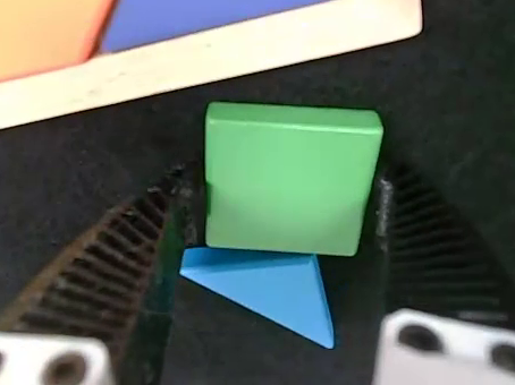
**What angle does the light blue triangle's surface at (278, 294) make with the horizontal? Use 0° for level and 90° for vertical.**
1 deg

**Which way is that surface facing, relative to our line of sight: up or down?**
Down

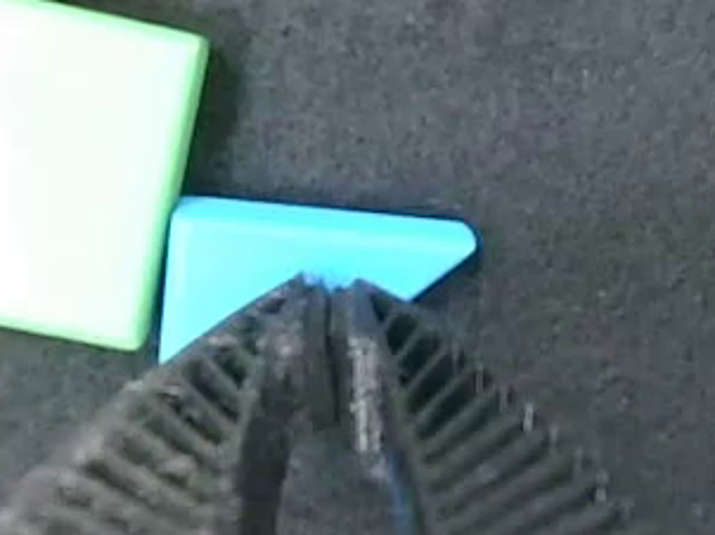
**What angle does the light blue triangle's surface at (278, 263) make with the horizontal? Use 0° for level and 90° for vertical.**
5 deg

